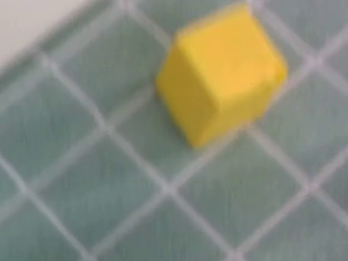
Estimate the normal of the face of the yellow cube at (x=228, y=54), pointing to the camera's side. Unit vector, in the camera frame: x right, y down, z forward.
x=0.22, y=-0.43, z=-0.88
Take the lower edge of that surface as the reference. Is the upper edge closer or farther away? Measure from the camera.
farther away
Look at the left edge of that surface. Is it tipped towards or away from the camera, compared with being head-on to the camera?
towards
